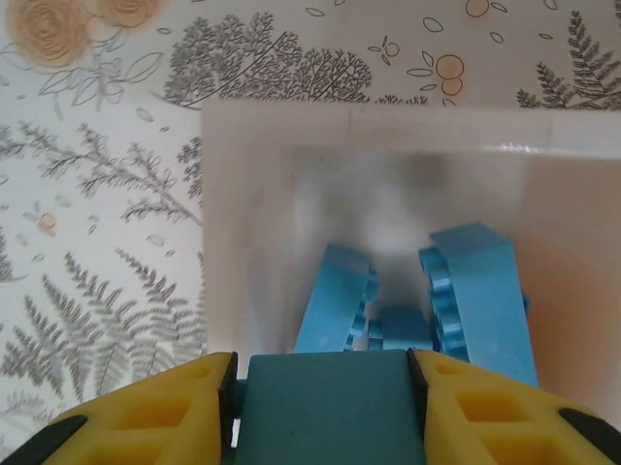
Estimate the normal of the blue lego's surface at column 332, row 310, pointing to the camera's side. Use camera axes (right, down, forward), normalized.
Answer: x=-0.14, y=0.18, z=-0.97
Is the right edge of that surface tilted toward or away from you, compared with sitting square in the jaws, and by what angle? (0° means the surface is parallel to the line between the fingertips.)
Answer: Toward by 7°.
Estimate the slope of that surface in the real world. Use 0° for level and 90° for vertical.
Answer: 2°.
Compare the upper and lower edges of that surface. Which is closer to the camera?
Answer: Upper.
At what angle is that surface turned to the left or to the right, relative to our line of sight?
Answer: Left by 5°.
